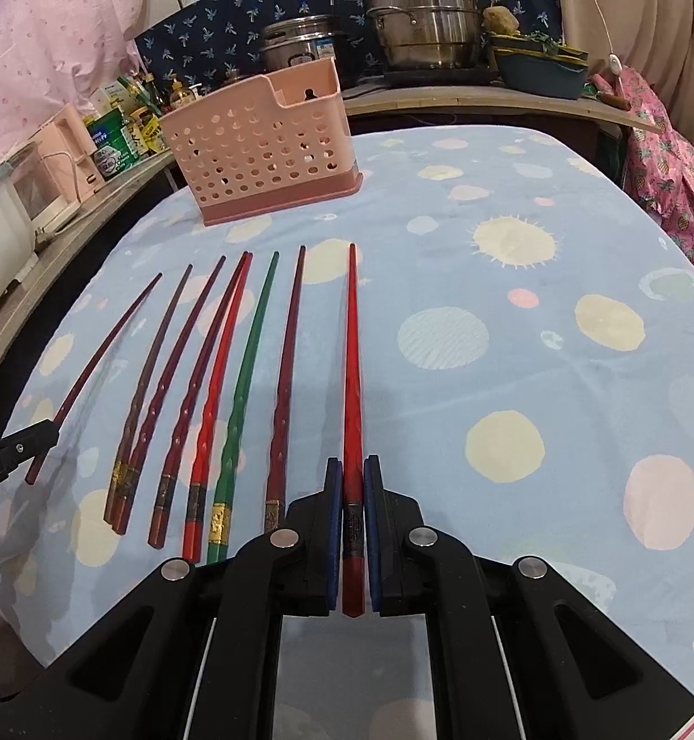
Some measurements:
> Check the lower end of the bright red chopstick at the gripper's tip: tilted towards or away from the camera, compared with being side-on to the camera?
towards
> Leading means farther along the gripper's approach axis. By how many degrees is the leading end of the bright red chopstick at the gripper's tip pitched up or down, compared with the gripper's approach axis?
28° up
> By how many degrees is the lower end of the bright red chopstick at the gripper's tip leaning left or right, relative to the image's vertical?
0°
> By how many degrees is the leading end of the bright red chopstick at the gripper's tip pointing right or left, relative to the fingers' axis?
1° left
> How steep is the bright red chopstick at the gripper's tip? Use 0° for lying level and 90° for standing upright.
11°
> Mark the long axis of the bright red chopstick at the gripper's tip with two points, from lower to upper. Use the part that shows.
(354, 617) and (352, 243)
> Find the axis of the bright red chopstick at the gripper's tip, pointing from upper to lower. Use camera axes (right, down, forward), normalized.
(-0.01, 0.65, -0.76)
